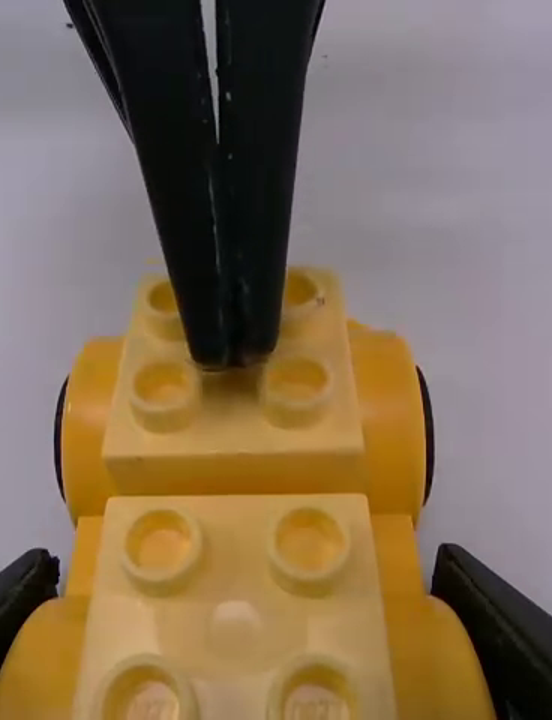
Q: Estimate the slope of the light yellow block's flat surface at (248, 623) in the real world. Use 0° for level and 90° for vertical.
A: 2°
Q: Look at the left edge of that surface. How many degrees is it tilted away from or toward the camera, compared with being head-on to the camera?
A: Away by 3°
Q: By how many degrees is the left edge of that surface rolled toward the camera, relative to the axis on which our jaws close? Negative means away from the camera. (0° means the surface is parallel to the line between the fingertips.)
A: -3
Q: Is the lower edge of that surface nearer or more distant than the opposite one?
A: Nearer
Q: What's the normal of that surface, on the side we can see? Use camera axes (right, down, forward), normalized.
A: x=-0.02, y=-0.64, z=-0.77
